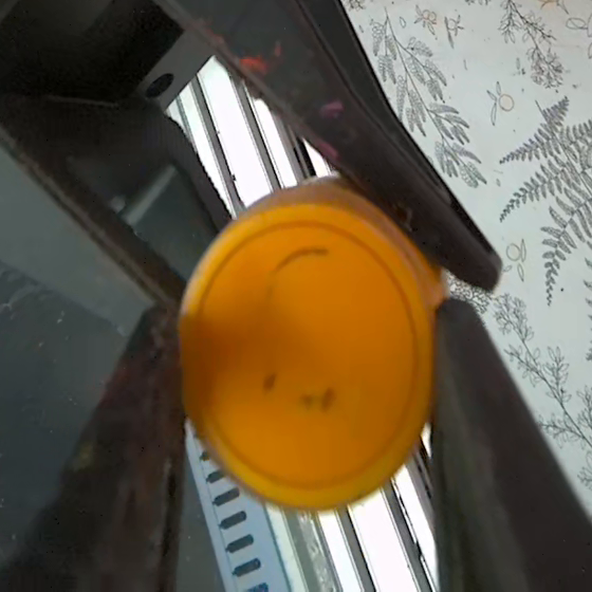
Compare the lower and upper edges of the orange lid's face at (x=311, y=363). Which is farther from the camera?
the lower edge
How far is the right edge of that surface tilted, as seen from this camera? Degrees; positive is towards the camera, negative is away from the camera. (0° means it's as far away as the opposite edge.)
2
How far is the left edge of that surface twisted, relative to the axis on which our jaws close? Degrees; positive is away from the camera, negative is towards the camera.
2
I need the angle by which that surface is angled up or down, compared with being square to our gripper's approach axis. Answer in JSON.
{"direction": "up", "degrees": 37}
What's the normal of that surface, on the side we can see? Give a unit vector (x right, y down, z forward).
x=-0.06, y=0.24, z=-0.97
